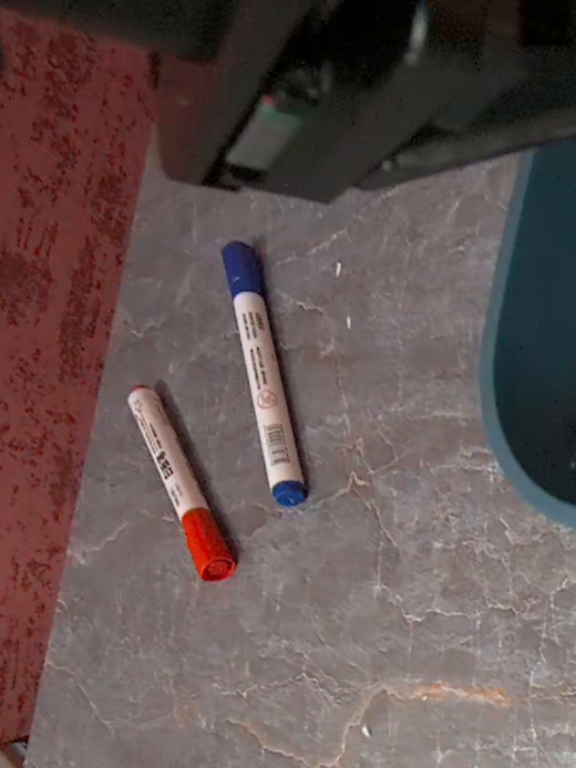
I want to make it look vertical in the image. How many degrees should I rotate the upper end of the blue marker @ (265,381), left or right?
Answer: turn it right by 12 degrees
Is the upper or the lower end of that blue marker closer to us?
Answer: the lower end
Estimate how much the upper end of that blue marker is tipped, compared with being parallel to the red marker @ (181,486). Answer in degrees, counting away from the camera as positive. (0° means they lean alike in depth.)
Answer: -12
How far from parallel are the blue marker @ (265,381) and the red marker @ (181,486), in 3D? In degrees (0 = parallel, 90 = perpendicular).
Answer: 18 degrees
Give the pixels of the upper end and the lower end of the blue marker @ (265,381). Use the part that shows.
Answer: (237,241) and (291,506)
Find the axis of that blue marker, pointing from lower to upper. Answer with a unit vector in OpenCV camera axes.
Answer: x=-0.13, y=-0.77, z=0.63
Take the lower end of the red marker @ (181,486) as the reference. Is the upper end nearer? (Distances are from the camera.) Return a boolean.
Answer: false
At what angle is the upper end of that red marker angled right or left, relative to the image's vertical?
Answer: left by 24 degrees
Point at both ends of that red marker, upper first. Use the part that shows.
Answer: (137,386) and (222,579)
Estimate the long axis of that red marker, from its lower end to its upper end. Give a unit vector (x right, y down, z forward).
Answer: x=-0.31, y=-0.55, z=0.78
